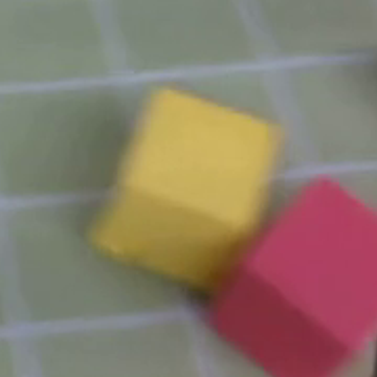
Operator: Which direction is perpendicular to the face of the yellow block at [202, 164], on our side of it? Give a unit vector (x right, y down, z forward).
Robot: (0.22, -0.49, -0.84)
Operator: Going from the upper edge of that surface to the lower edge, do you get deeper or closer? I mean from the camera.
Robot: closer
